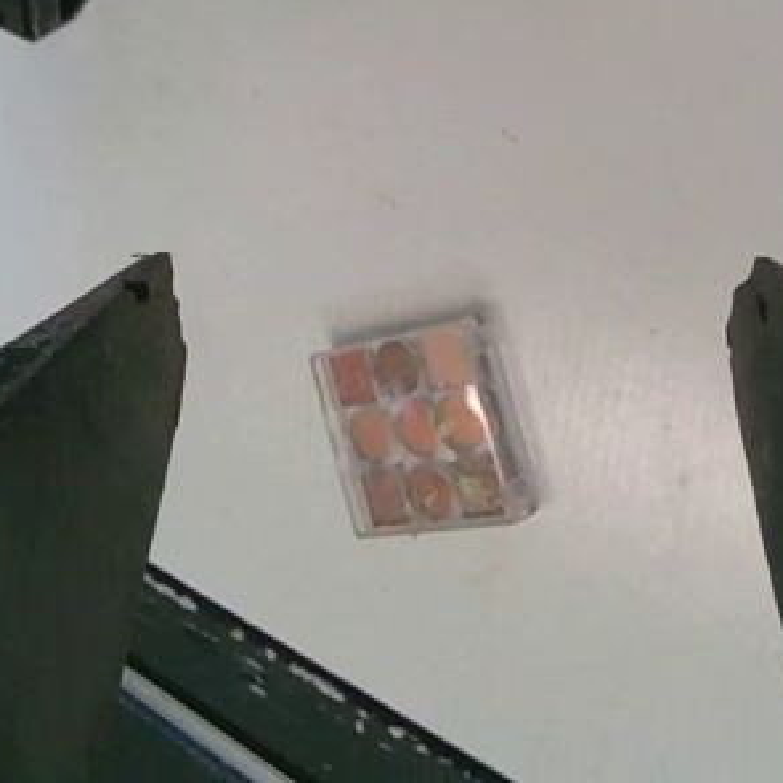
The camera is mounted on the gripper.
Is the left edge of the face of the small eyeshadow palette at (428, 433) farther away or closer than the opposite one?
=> Farther away.
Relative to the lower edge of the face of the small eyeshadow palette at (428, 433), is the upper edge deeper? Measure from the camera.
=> Nope.
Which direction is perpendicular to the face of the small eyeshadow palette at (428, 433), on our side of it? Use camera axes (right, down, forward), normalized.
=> [-0.63, 0.24, -0.74]
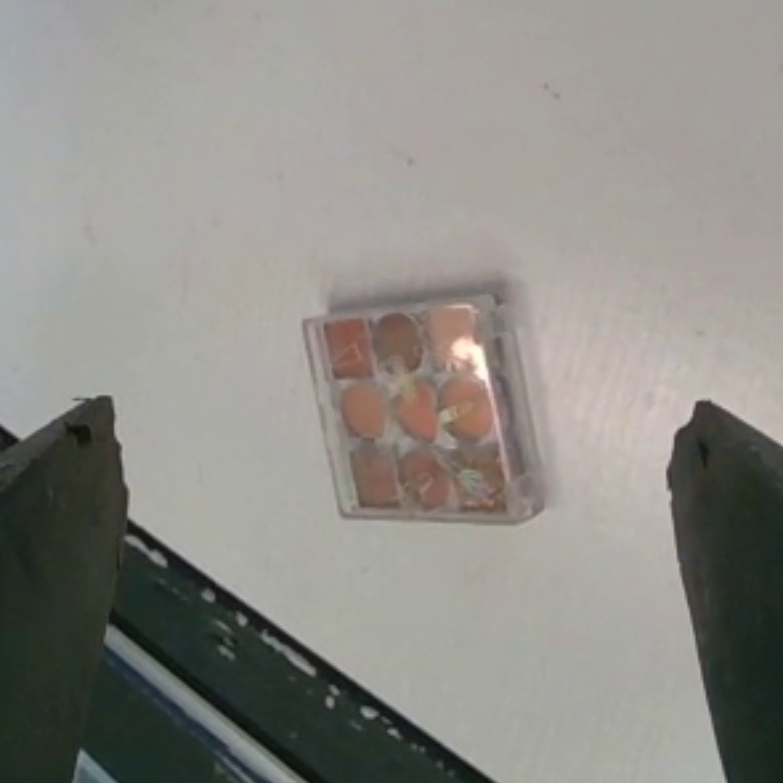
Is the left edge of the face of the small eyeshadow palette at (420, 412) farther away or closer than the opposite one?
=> Farther away.
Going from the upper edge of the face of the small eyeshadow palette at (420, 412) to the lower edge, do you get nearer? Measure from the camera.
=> Nope.
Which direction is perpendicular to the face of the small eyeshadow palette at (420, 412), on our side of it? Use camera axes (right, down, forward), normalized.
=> [-0.63, 0.23, -0.74]
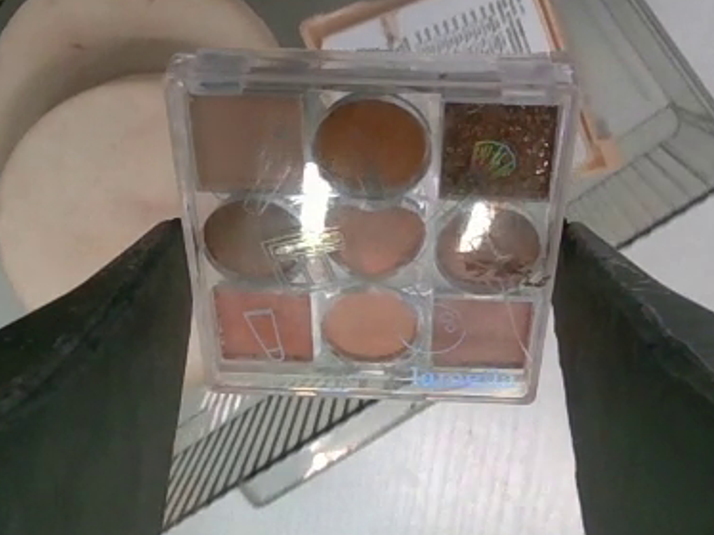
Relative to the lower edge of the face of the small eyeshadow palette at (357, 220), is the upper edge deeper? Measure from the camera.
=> Nope.
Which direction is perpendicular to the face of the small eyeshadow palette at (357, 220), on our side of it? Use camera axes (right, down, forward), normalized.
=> [-0.05, 0.53, -0.85]
